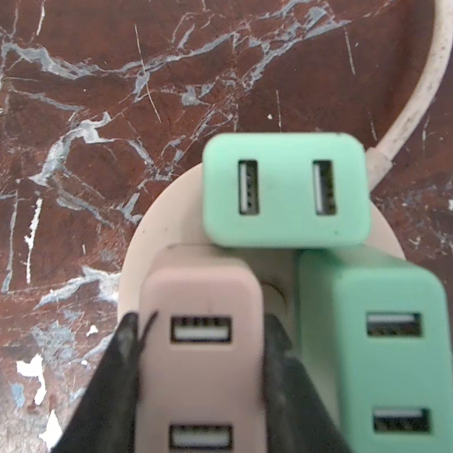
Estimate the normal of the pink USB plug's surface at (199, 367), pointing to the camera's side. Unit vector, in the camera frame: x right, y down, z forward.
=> x=0.08, y=0.07, z=-0.99
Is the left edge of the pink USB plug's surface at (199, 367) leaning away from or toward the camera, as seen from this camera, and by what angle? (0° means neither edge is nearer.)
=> toward by 1 deg
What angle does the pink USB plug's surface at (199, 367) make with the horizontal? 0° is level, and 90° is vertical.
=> 3 deg
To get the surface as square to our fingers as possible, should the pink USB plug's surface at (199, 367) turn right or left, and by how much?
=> turn it right by 1 deg
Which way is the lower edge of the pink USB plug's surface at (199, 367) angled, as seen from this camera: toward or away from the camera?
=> away
